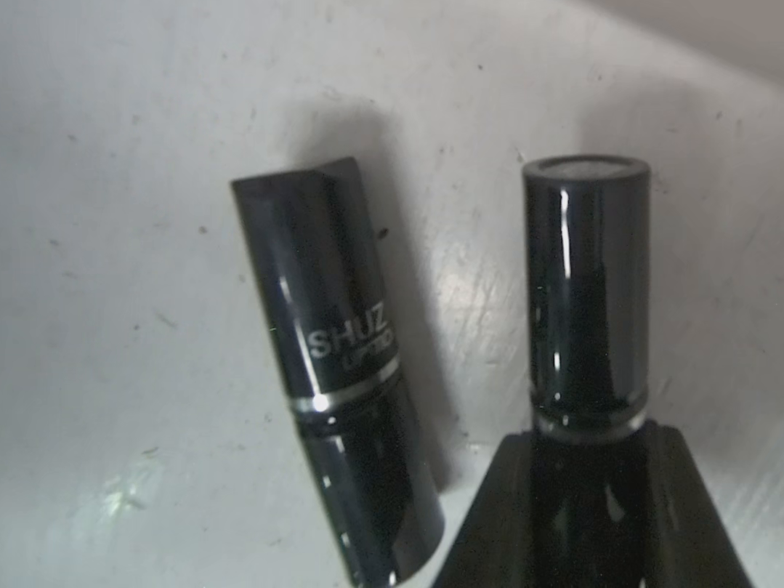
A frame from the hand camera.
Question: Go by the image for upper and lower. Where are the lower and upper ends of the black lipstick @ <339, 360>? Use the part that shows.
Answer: <400, 582> and <287, 168>

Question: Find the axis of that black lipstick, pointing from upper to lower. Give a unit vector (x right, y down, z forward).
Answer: (0.27, 0.92, 0.29)

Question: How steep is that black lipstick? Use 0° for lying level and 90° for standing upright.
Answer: 2°

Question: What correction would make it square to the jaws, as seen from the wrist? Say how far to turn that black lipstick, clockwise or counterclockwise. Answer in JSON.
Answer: {"turn": "CW", "degrees": 13}

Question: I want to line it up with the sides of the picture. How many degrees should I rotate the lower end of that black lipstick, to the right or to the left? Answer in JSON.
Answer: {"turn": "left", "degrees": 15}

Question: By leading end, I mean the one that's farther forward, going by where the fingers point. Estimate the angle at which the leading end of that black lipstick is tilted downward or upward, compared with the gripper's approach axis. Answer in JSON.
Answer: {"direction": "up", "degrees": 72}

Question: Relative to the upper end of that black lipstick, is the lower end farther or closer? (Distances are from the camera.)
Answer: Farther

